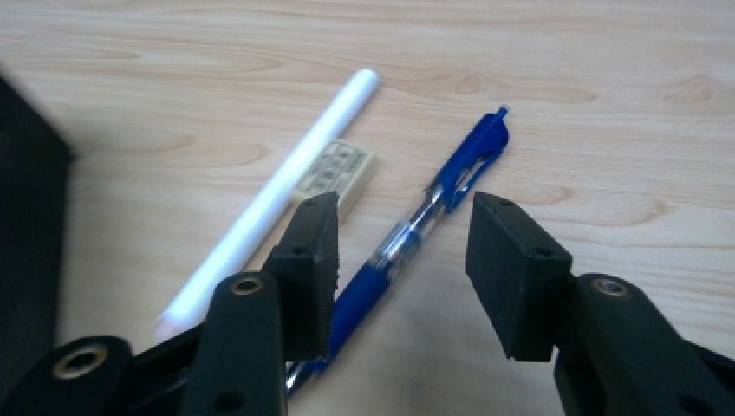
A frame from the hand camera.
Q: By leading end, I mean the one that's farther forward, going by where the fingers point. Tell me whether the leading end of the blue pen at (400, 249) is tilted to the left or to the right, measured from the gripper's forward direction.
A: To the right
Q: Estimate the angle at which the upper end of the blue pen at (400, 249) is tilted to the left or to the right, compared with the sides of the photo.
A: To the right by 38°
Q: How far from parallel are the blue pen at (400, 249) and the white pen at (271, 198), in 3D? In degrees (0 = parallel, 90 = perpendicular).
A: 9°
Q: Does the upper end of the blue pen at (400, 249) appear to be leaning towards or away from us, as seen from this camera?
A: Away from us
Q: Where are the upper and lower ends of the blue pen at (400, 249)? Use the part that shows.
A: (507, 110) and (289, 393)
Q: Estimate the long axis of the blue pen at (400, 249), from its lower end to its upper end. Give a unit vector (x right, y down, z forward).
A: x=0.60, y=-0.69, z=0.39
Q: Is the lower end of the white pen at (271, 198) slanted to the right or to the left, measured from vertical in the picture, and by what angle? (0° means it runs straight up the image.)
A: To the left by 38°
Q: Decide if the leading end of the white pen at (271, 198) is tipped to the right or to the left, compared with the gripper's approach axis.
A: To the right
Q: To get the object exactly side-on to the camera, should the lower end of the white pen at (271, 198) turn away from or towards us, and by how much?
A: Turn it away from us by 24°
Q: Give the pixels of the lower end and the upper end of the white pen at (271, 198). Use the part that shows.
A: (160, 341) and (372, 70)
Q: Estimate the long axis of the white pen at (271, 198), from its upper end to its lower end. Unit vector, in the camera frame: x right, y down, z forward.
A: x=-0.47, y=0.76, z=-0.46
